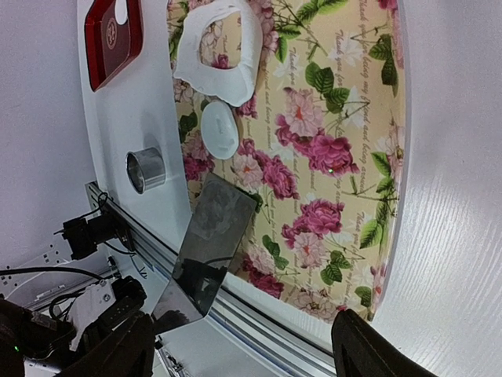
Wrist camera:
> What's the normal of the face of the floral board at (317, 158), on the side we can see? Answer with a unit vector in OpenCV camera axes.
x=-0.67, y=0.31, z=-0.67
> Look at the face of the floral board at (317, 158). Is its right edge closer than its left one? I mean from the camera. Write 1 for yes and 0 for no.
1
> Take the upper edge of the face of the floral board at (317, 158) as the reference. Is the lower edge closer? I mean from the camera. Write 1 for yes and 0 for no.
0
